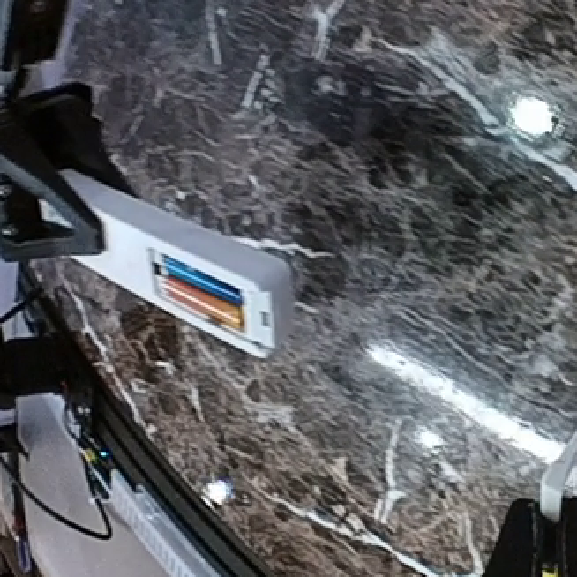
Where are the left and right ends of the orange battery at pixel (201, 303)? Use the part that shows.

(157, 281) and (245, 323)

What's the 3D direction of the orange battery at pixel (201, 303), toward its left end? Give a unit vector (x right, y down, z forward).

(-0.82, -0.31, 0.48)

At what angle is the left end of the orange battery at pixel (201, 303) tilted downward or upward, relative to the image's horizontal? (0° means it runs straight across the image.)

25 deg up

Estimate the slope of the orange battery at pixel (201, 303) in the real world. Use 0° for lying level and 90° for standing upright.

17 deg

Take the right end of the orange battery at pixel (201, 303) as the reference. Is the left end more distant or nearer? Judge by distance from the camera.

more distant

